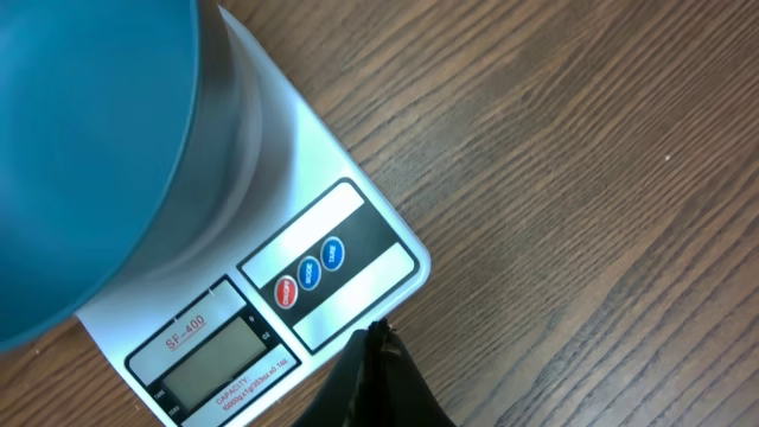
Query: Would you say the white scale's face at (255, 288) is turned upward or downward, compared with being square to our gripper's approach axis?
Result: up
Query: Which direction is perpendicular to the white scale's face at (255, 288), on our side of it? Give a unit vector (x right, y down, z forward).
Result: [-0.02, 0.05, -1.00]
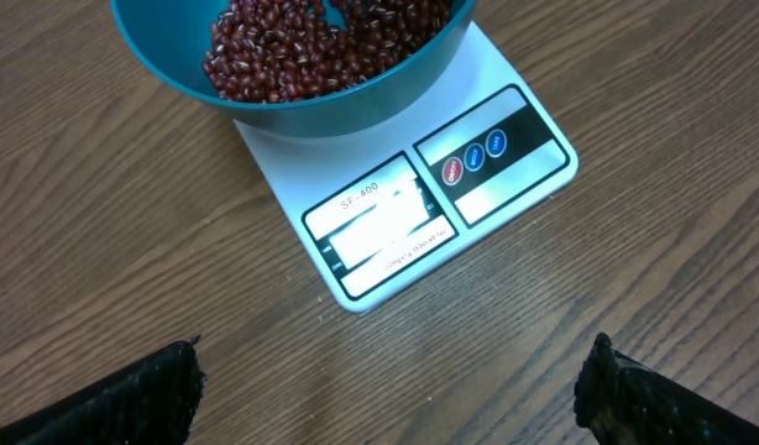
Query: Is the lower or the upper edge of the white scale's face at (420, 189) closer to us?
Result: lower
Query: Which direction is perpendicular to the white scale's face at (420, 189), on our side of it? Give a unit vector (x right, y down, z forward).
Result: [-0.11, -0.18, -0.98]
